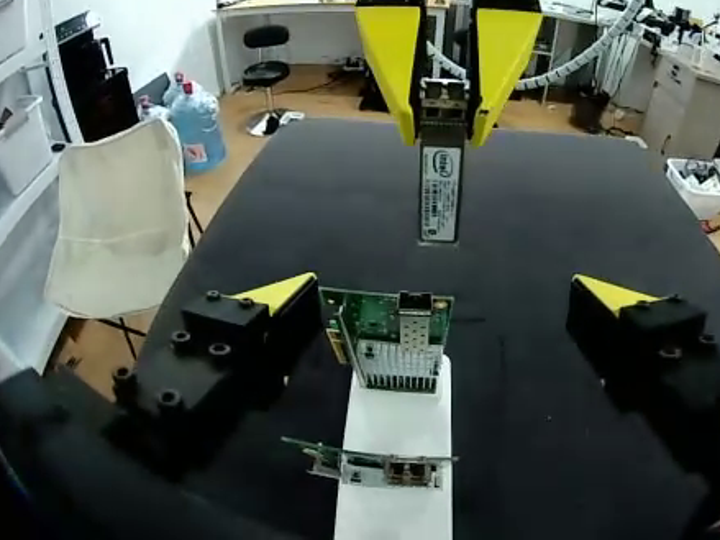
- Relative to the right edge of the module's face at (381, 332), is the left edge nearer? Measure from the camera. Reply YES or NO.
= NO
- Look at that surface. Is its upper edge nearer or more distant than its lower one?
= Nearer.
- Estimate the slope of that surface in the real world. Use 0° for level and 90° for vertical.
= 86 degrees.
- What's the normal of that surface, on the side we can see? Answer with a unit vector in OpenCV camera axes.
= x=-0.19, y=0.73, z=-0.65
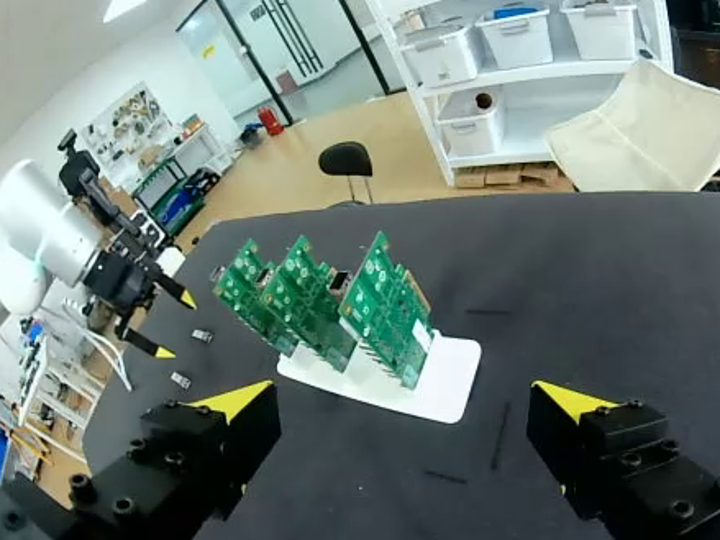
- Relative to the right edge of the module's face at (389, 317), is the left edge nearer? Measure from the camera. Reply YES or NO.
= YES
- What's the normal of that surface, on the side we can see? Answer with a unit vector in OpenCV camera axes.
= x=0.79, y=0.03, z=-0.61
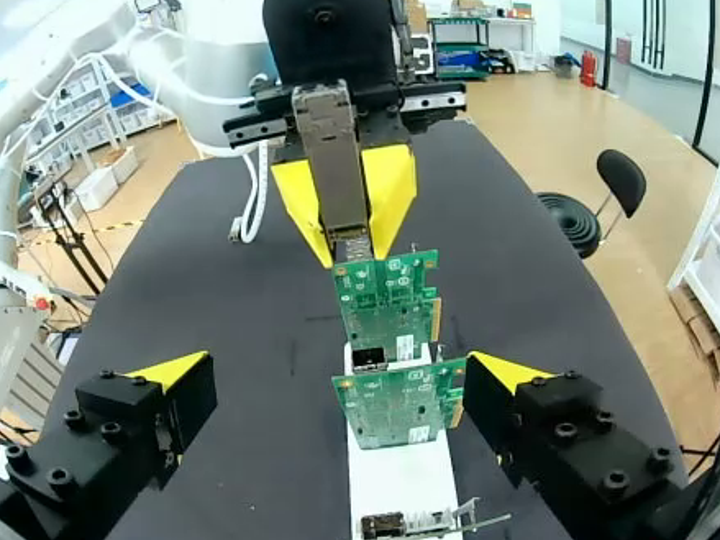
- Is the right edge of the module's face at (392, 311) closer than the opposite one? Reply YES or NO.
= NO
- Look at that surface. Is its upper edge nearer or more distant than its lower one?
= Nearer.
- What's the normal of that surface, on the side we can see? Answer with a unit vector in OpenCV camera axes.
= x=0.08, y=0.69, z=-0.72
